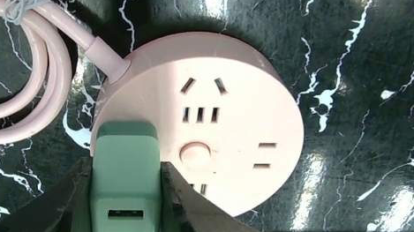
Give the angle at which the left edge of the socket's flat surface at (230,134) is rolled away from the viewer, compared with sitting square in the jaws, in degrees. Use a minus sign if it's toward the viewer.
1

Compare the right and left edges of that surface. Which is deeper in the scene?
right

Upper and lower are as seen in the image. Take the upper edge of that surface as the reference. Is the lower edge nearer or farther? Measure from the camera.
farther

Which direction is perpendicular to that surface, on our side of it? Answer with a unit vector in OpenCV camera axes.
[0.16, 0.53, -0.84]

